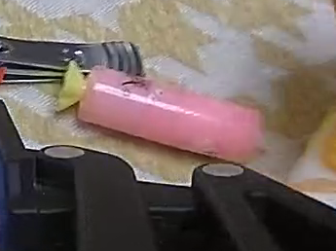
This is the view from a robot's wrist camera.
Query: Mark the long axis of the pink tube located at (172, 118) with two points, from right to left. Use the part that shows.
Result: (262, 143) and (82, 91)
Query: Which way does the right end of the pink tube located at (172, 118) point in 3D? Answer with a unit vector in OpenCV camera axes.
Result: (0.94, 0.28, 0.20)
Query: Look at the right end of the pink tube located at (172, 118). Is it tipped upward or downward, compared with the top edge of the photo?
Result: down
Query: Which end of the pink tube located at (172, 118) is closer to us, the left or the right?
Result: left
